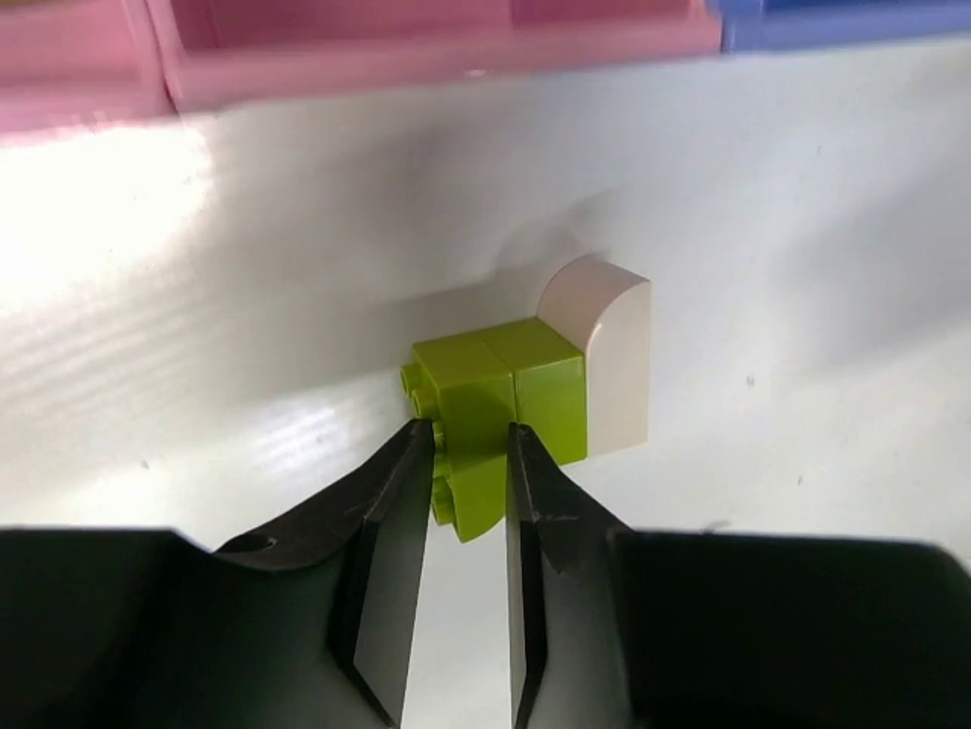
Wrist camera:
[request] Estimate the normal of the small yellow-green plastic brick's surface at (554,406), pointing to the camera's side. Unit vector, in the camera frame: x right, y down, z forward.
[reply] x=0.33, y=0.34, z=-0.88
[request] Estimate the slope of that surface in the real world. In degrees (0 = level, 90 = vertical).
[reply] 2°.
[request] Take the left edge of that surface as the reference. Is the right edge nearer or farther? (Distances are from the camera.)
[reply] Farther.
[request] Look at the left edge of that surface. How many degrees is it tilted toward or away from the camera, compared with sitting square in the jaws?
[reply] Toward the camera by 20°.
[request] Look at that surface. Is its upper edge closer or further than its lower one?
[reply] Closer.
